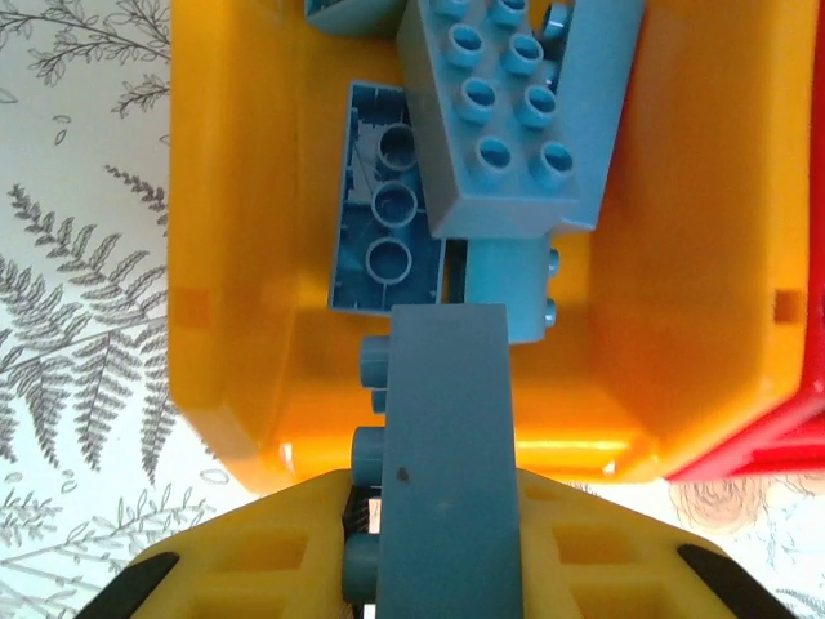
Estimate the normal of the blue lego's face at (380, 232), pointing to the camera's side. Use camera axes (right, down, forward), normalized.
(0.05, 0.02, -1.00)

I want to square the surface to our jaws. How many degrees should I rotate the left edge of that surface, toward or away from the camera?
turn it away from the camera by 4 degrees

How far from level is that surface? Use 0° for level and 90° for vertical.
4 degrees

